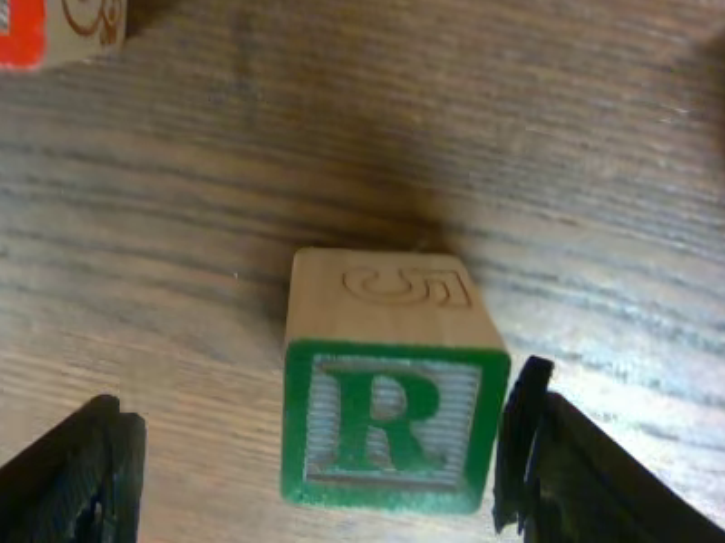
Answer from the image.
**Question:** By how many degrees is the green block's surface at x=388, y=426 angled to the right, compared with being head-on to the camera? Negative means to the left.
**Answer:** 6

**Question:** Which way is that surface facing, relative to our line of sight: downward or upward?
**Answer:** down

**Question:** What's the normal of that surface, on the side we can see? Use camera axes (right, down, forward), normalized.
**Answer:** [0.05, 0.44, -0.90]

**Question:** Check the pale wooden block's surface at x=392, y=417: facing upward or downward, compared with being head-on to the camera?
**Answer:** down

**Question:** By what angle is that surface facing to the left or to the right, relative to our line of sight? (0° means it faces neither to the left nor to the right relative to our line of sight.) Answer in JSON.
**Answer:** {"direction": "right", "degrees": 6}

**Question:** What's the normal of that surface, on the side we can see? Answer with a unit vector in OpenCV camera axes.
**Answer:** [0.06, 0.44, -0.90]

